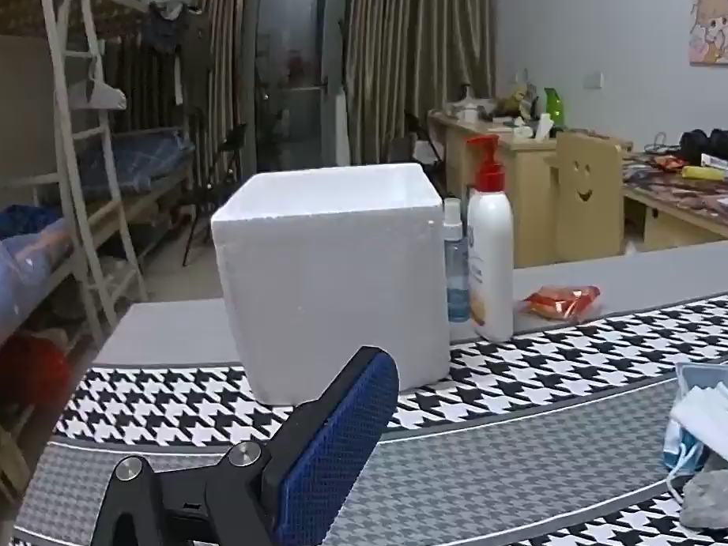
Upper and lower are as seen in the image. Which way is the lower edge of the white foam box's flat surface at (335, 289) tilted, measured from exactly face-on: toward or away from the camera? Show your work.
Normal (right, down, forward): (0.03, 0.40, -0.92)
Result: away
